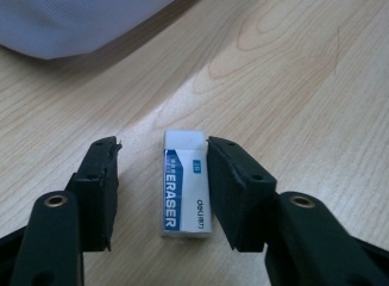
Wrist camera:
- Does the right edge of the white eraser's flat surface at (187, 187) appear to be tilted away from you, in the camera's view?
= yes
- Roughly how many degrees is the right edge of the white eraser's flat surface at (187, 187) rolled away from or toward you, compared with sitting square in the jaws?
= away from me by 1°
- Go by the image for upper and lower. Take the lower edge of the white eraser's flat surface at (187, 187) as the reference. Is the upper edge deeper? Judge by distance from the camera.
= yes
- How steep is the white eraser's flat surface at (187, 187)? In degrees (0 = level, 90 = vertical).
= 1°
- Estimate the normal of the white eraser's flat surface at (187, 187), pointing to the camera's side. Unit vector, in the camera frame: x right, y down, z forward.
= x=0.21, y=-0.51, z=-0.84
